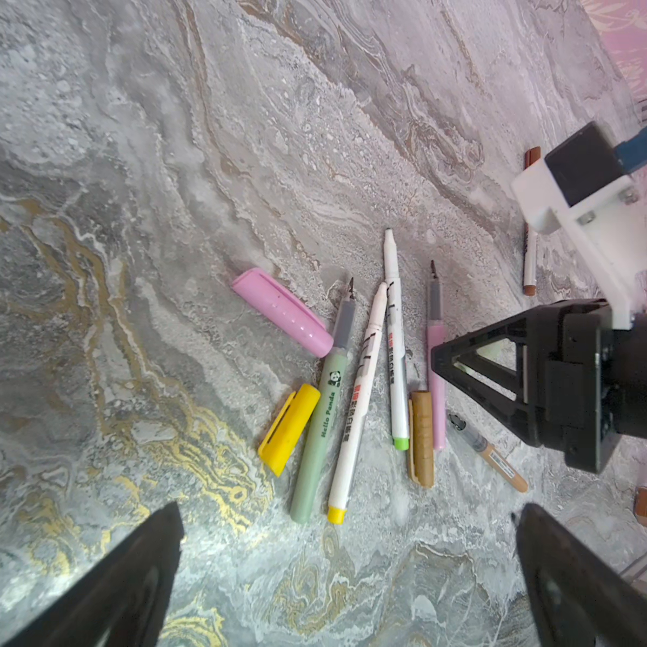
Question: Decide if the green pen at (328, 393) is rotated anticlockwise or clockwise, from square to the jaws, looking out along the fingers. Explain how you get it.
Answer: Ends: upper (354, 280); lower (298, 522)
Axis, lower to upper (right, down, forward): x=0.25, y=-0.94, z=0.23
Fingers: x=0.05, y=-0.46, z=0.88
Result: clockwise

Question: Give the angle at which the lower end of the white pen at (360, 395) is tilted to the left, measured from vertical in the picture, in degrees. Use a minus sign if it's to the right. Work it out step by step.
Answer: Ends: lower (333, 523); upper (384, 282)
Result: 12

